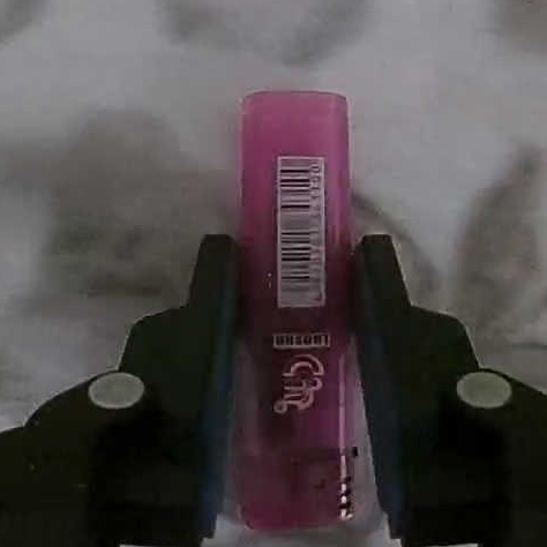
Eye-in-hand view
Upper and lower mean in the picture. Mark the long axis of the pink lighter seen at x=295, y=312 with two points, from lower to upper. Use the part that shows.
x=290, y=531 and x=299, y=91
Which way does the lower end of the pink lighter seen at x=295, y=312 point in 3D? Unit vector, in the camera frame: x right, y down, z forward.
(-0.02, 1.00, 0.01)
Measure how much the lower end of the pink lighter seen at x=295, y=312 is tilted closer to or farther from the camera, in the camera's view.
Farther from the camera by 4°.
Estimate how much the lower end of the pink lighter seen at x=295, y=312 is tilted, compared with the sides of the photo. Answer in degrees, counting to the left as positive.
1
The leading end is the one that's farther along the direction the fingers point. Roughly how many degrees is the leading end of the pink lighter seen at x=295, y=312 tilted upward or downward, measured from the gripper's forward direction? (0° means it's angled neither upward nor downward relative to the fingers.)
Upward by 59°.
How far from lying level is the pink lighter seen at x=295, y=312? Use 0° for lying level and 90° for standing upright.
1°.
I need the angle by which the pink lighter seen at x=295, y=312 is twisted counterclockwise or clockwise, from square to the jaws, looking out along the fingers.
Clockwise by 1°.
